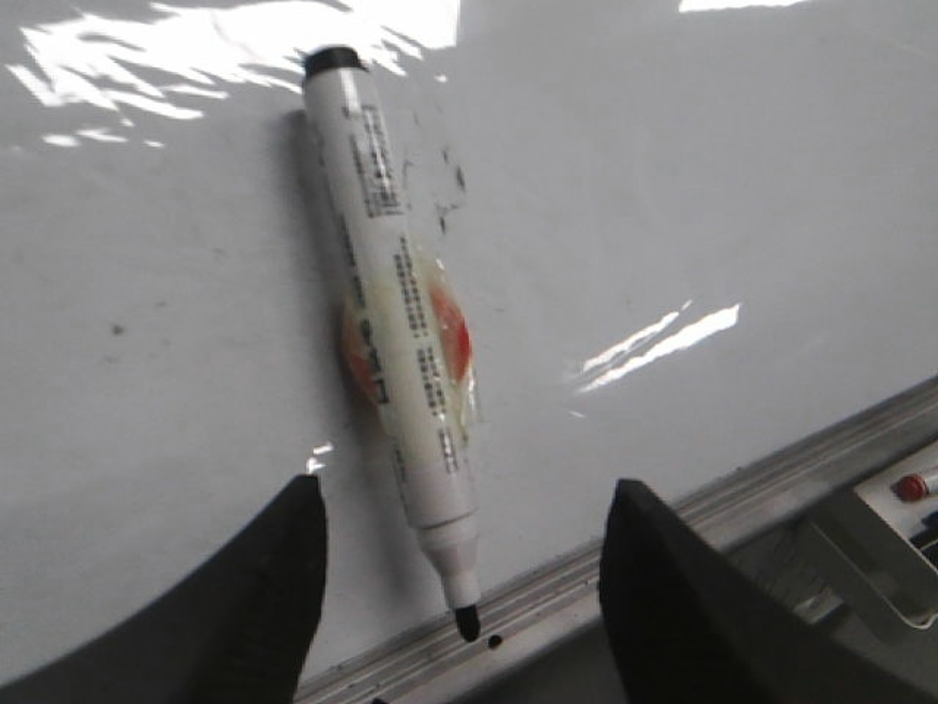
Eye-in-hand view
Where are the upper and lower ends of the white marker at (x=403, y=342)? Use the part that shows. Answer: (x=330, y=48) and (x=475, y=639)
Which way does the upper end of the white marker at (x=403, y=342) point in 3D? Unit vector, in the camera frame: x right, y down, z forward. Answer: [-0.24, -0.97, -0.05]
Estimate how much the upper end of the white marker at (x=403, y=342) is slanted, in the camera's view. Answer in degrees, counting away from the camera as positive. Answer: -1
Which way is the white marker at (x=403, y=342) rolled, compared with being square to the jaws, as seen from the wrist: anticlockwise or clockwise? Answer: anticlockwise
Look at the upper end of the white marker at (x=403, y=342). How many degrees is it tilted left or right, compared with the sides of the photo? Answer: left by 14 deg
